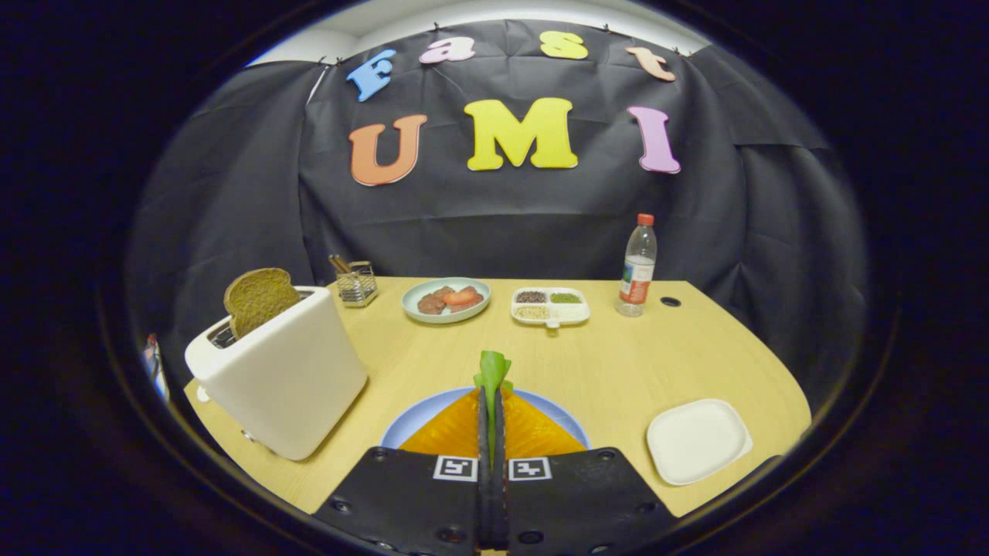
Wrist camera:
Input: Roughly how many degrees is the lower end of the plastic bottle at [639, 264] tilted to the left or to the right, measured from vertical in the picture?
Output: 9 degrees left.
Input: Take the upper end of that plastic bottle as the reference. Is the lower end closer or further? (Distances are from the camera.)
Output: Further.
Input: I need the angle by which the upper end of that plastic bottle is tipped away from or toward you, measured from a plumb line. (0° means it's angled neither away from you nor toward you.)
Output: 7 degrees away.
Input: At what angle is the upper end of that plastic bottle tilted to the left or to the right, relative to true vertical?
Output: 1 degree right.
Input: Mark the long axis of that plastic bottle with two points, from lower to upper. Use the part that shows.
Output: [628, 314] and [644, 213]
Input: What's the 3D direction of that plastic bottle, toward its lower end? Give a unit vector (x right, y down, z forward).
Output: [-0.01, 0.96, 0.28]
